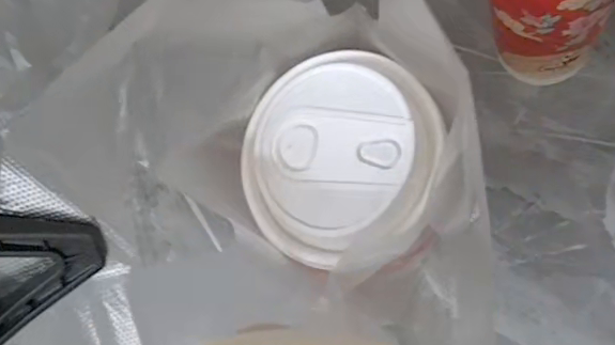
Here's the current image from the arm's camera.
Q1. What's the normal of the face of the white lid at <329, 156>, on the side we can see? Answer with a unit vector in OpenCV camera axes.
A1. x=-0.23, y=-0.21, z=-0.95

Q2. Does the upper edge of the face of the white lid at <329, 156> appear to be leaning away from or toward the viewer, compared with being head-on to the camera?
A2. Away.

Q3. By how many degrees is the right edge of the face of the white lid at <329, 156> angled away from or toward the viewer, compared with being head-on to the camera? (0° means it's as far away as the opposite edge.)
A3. Toward by 12 degrees.

